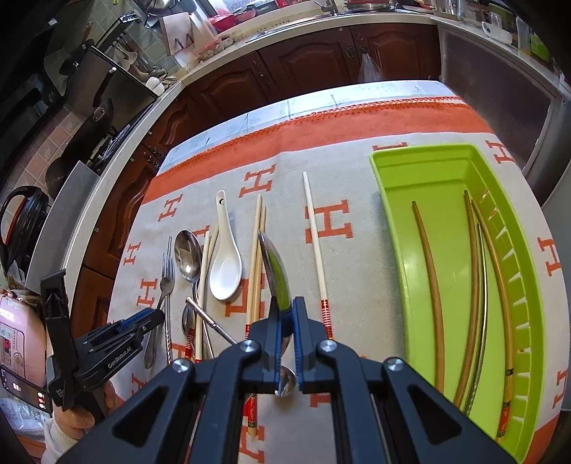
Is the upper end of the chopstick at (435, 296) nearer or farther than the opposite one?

Farther.

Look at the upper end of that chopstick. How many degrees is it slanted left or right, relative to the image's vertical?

Left by 8 degrees.

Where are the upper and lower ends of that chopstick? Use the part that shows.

(412, 201) and (439, 393)

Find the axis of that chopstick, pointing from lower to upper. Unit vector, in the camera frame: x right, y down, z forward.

[0.04, -0.86, 0.50]

